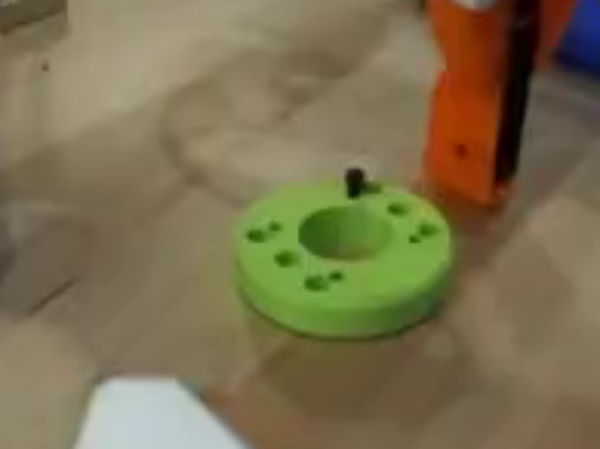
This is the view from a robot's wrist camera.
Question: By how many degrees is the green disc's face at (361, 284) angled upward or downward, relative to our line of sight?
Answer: up by 51 degrees

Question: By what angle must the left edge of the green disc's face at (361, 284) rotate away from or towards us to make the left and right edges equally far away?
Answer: turn it away from us by 3 degrees

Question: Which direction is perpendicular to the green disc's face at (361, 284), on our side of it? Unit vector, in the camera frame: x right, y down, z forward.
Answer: (0.00, -0.80, -0.59)

